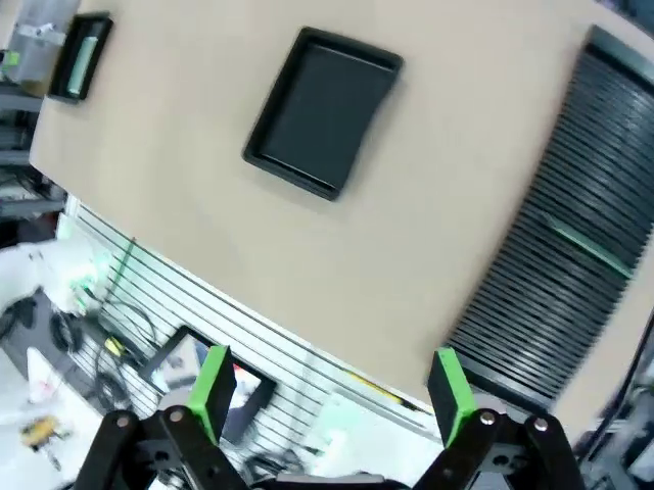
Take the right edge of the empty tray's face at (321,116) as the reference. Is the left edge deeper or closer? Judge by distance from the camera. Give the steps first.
Normal (right, down, forward): [-0.27, 0.12, -0.95]
Result: Deeper

